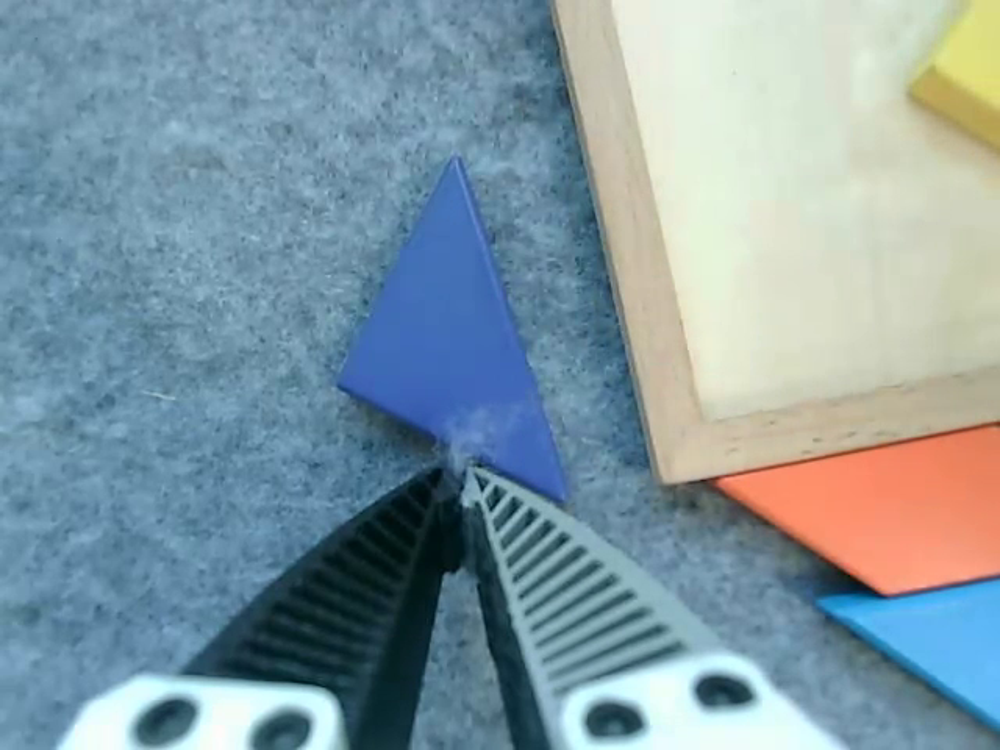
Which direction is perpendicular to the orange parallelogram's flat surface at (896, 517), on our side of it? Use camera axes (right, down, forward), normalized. x=-0.08, y=-0.08, z=-0.99
